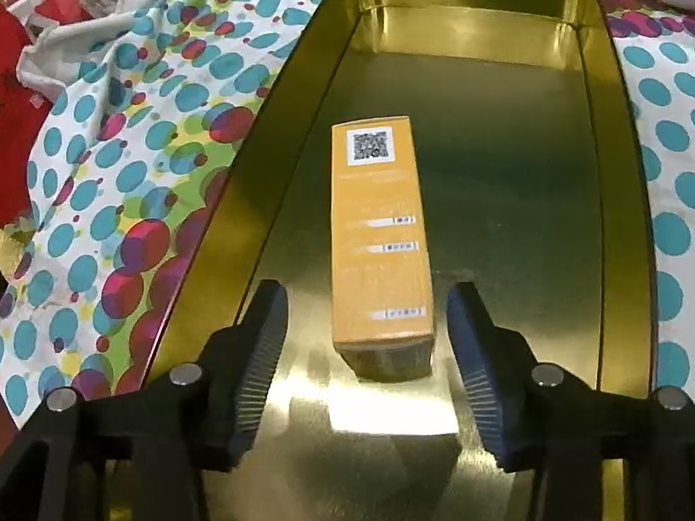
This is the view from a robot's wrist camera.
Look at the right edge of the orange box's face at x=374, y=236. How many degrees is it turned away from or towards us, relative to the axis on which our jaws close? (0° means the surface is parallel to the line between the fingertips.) 9° towards us
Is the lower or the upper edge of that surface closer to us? the lower edge
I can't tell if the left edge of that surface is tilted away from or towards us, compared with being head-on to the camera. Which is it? away from us
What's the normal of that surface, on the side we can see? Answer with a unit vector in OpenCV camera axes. (-0.18, -0.42, -0.89)
